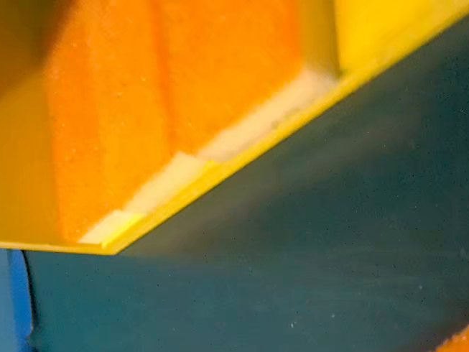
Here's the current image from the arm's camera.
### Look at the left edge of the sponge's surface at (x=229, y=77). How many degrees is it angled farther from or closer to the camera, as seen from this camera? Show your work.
Normal (right, down, forward): x=-0.83, y=-0.08, z=-0.56
Result: 57° farther

